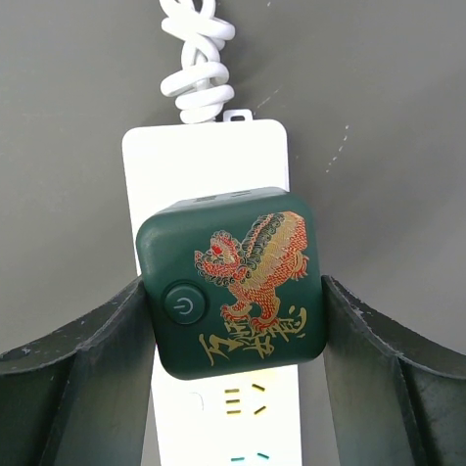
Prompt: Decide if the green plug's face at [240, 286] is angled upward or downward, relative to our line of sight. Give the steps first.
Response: Normal (right, down, forward): [-0.03, 0.10, -0.99]
Result: Down.

